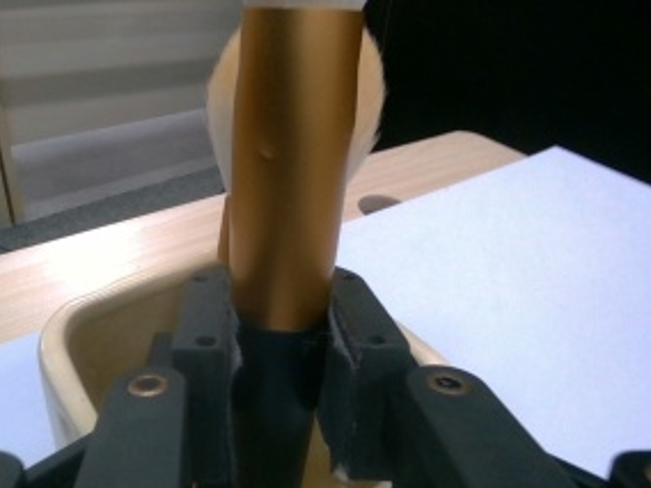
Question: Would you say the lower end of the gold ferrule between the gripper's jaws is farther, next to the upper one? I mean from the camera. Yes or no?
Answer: Yes.

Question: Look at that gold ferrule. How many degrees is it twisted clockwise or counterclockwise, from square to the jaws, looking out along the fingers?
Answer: 2 degrees CW.

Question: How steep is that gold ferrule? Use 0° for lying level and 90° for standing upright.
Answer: 69 degrees.

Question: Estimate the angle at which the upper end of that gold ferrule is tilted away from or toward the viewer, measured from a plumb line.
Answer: 20 degrees away.

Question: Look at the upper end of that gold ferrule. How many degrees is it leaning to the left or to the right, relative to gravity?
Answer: 8 degrees left.

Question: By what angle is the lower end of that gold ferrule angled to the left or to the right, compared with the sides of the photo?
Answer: 4 degrees left.

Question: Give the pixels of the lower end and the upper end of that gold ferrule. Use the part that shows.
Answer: x=275, y=328 and x=298, y=8

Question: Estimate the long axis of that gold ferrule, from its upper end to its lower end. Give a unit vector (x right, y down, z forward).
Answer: x=-0.09, y=0.96, z=0.26

